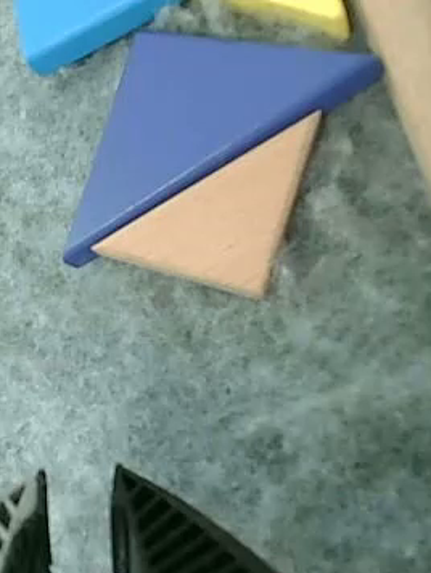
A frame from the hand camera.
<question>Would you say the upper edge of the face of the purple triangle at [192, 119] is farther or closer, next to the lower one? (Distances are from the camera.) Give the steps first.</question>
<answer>Normal (right, down, forward): (-0.31, -0.21, -0.93)
Result: farther</answer>
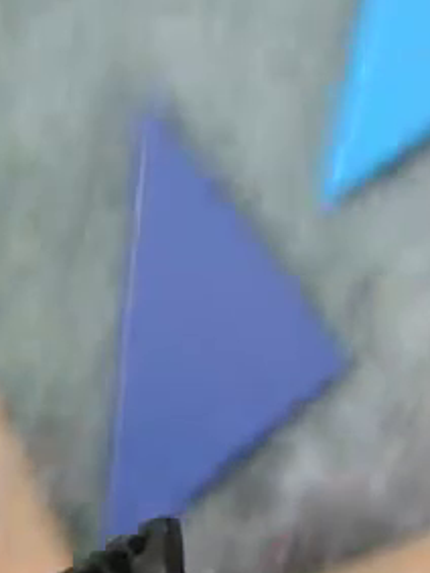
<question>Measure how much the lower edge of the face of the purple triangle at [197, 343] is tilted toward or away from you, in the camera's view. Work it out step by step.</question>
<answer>Normal (right, down, forward): (-0.01, 0.09, -1.00)
Result: away by 8 deg</answer>
